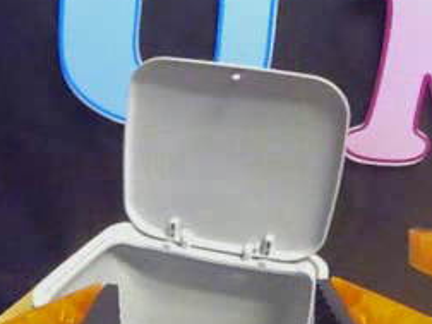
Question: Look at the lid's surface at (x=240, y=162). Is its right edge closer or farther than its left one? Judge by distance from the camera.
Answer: closer

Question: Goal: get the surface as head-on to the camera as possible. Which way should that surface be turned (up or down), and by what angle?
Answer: turn it up by 24 deg

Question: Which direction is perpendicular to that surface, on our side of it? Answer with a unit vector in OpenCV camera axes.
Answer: [-0.21, 0.40, -0.89]

